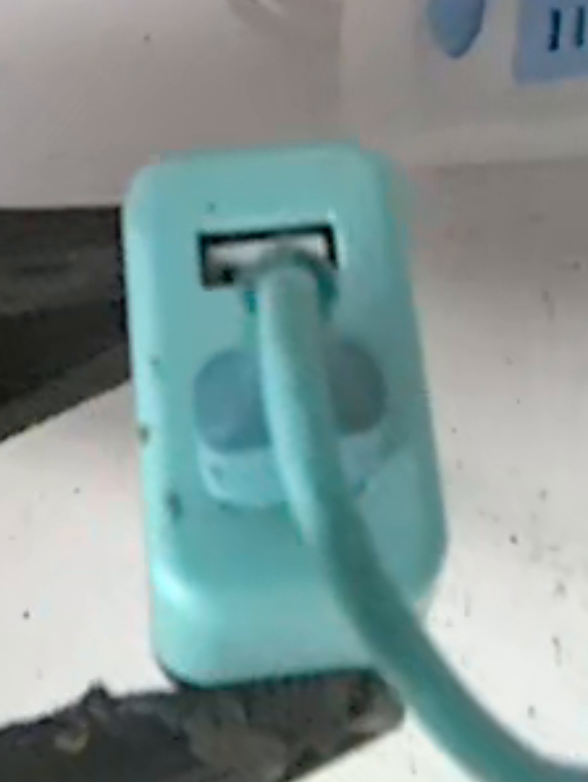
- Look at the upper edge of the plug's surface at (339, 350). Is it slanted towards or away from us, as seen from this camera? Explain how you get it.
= Normal (right, down, forward): [-0.01, -0.25, -0.97]
Result: away
